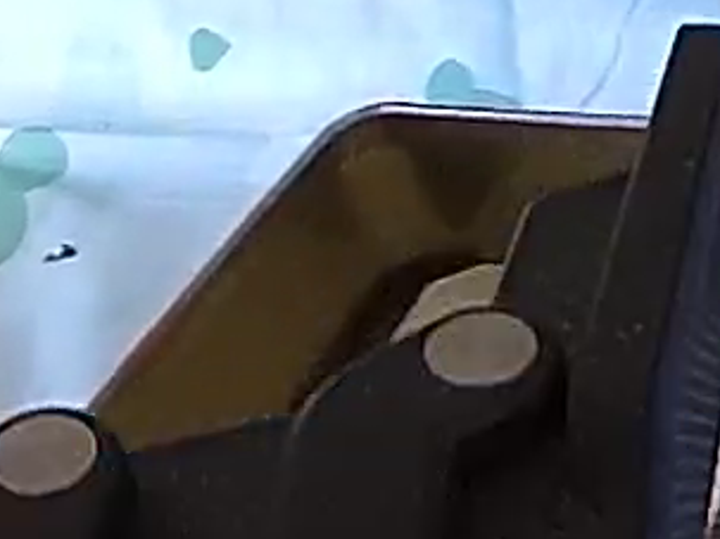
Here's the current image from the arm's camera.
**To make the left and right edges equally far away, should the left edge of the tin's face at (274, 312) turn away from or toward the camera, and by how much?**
Turn it away from the camera by 50 degrees

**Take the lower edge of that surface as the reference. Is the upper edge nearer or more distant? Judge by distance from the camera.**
Nearer

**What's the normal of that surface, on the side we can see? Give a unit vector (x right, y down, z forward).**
[0.79, 0.13, -0.59]

